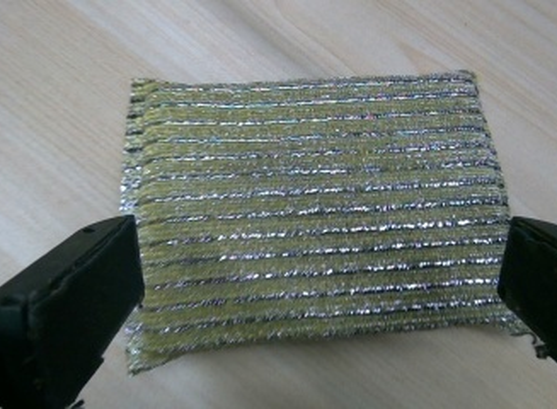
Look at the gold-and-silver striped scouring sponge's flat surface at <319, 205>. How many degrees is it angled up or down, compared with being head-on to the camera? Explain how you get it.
Normal (right, down, forward): [0.04, -0.22, -0.97]
Result: Up by 13°
